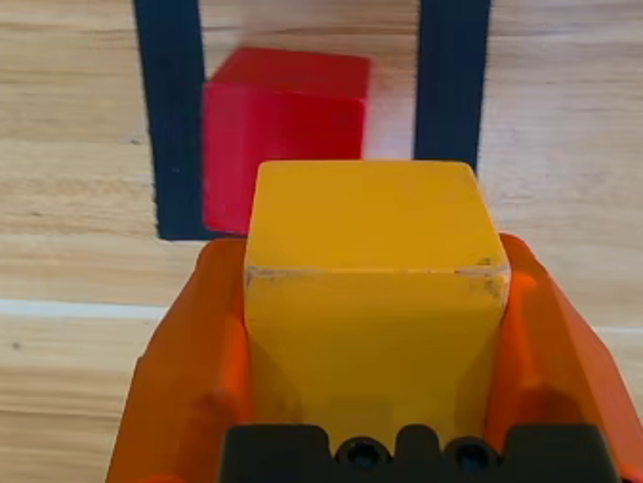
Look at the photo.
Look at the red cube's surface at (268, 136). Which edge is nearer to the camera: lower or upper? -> upper
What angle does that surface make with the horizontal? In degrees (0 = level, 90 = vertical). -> 3°
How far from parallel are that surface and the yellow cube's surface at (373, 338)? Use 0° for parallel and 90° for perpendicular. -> 7°
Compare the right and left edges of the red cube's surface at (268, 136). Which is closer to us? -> right
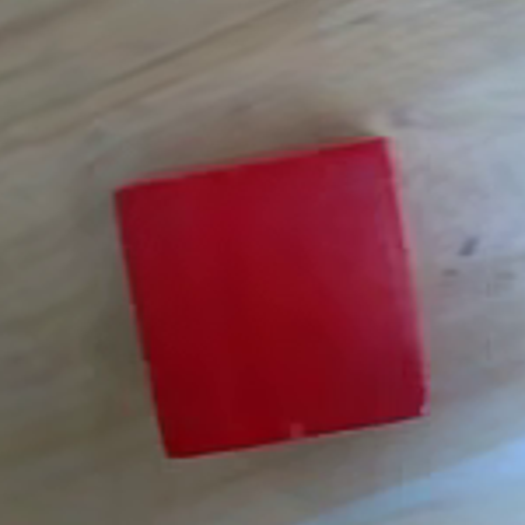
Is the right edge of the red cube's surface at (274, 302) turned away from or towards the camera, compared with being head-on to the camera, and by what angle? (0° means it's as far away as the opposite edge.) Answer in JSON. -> {"direction": "towards", "degrees": 3}
